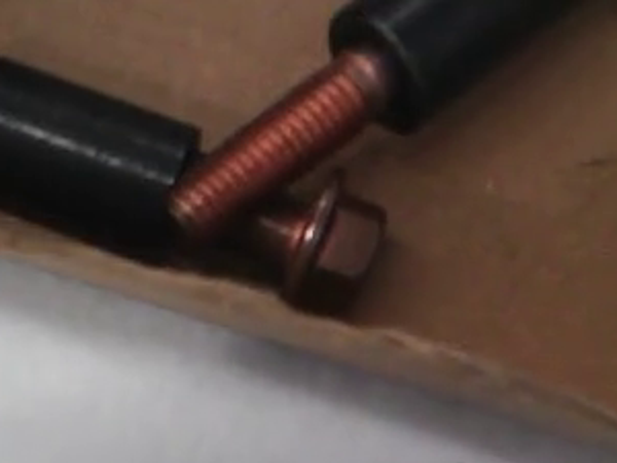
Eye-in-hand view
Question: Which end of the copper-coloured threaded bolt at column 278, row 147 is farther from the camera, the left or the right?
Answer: The right end.

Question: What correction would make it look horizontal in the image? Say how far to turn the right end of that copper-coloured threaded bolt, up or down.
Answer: Turn it down by 37 degrees.

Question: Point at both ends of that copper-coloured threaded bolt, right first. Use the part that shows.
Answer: column 385, row 65 and column 178, row 223

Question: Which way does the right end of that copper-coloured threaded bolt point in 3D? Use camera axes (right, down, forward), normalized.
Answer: x=0.76, y=-0.57, z=0.32

